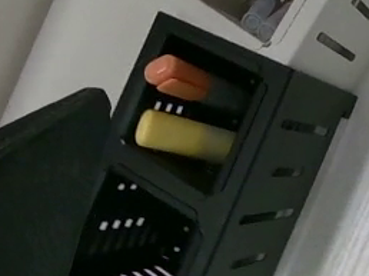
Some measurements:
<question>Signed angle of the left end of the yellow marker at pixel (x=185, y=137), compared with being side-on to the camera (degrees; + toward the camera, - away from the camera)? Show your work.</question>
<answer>Ends: left (x=137, y=126); right (x=231, y=148)
Axis, right to left (right, down, forward): (-0.87, -0.22, -0.45)
Result: 27</answer>
